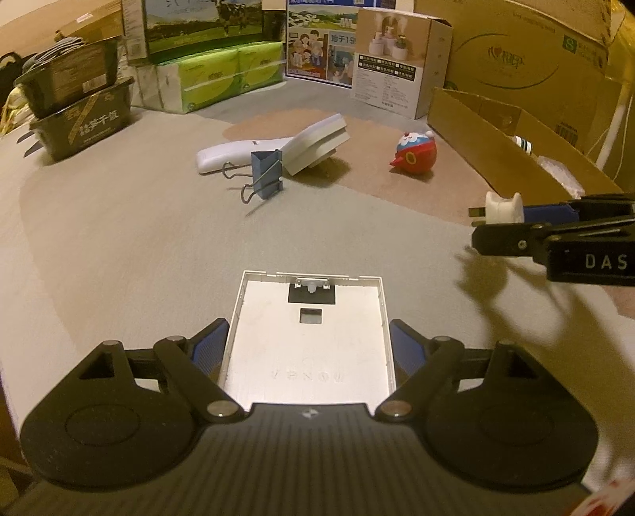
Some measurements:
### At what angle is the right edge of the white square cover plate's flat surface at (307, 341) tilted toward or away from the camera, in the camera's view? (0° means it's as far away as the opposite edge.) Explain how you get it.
Normal (right, down, forward): (0.03, -0.68, -0.74)
Result: 0 deg

